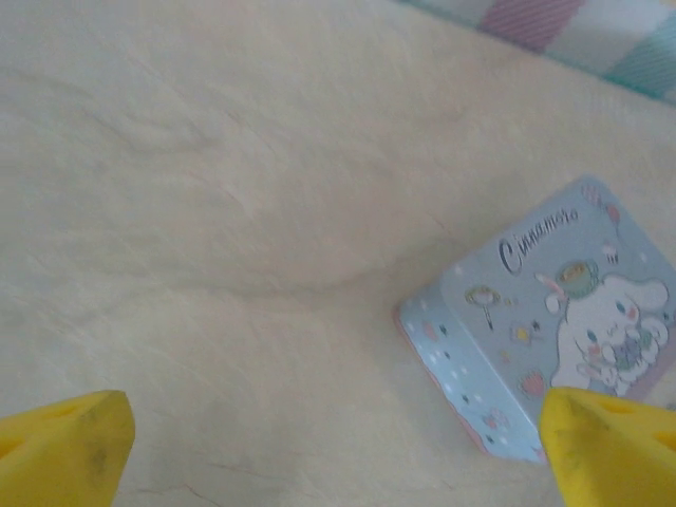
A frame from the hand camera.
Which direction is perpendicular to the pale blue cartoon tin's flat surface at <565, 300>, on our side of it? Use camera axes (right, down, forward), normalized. (0.27, -0.35, -0.90)
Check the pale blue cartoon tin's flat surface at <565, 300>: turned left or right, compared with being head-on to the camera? right
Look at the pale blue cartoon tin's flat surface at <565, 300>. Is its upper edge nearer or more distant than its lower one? more distant
